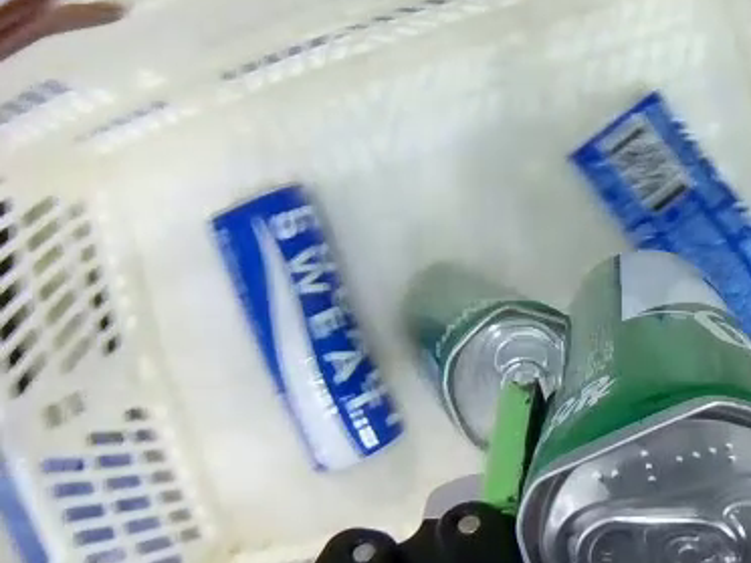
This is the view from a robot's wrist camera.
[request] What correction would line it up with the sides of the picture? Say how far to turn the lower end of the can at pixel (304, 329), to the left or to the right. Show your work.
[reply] Ends: lower (363, 459); upper (254, 196)
Result: Turn it 23° left
